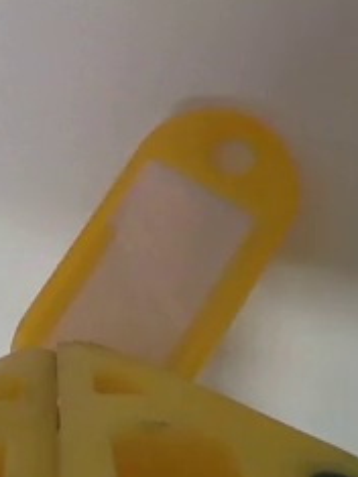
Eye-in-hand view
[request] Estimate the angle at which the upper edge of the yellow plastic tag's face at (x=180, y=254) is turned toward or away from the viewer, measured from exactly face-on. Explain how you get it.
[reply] Normal (right, down, forward): [-0.17, 0.23, -0.96]
Result: Toward the viewer by 14 deg
